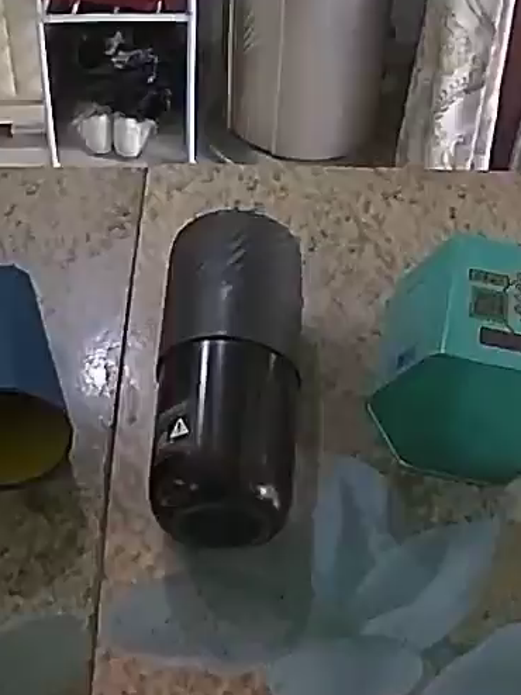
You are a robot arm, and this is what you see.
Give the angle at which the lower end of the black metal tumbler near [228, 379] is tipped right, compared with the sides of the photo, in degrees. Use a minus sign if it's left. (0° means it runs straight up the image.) -3
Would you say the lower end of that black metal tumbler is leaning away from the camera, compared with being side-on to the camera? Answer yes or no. No
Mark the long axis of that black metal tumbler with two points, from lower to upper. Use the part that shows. [219, 548] and [238, 210]
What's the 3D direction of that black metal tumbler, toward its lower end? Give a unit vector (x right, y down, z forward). [-0.03, 0.82, -0.57]
